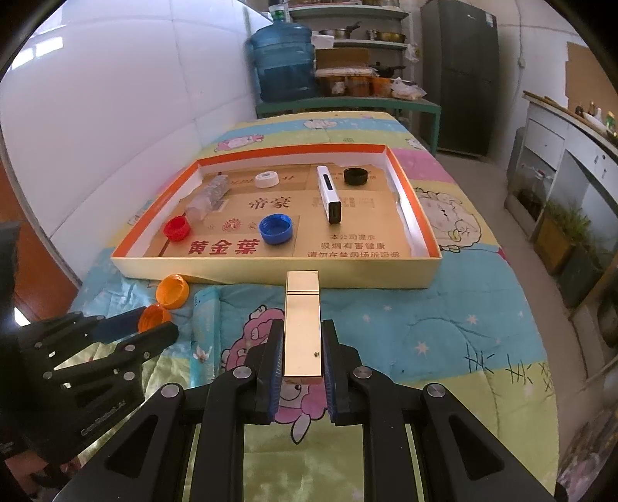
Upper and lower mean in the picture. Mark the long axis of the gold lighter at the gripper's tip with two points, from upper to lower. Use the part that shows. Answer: [300, 270] and [305, 378]
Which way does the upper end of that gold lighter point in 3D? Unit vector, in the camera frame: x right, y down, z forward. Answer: x=-0.06, y=-0.70, z=0.71
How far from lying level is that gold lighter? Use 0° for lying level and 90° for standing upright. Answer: 1°.
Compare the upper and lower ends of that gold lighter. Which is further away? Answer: Upper.
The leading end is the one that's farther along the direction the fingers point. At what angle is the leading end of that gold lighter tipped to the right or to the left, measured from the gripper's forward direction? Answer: Left by 3°.
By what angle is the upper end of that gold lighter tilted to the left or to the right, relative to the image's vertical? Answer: Left by 3°.
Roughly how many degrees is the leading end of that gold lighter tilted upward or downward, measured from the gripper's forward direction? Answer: Up by 33°.
